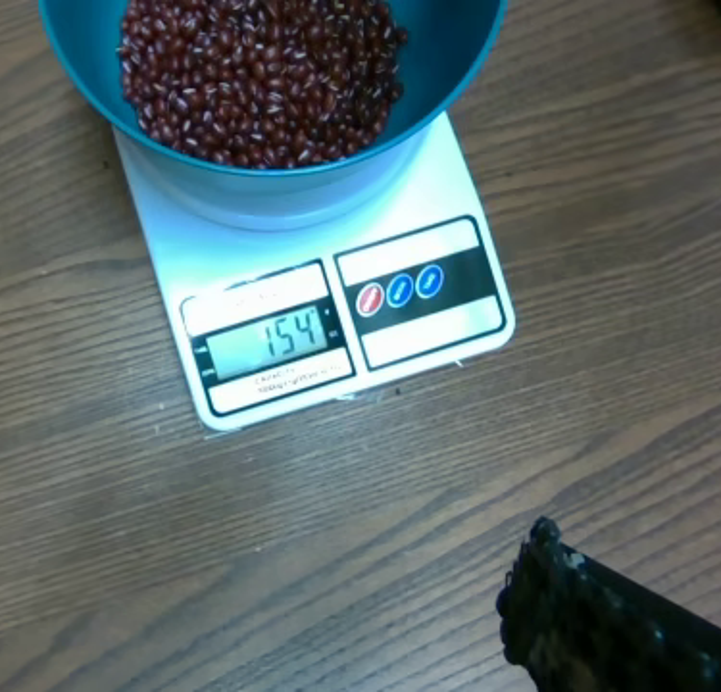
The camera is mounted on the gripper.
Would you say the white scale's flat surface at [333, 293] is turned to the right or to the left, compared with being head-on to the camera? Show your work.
Normal (right, down, forward): x=0.22, y=-0.04, z=-0.98
Result: to the right
